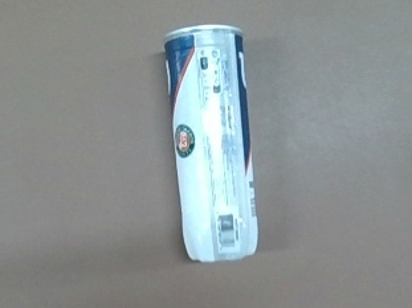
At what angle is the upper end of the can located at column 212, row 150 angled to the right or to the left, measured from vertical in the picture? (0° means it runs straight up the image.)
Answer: left by 4 degrees
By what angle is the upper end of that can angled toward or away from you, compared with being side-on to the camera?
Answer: 0 degrees
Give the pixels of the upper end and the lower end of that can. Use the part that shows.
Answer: column 203, row 25 and column 220, row 260
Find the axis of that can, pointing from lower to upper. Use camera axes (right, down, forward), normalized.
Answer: (-0.07, -1.00, 0.00)
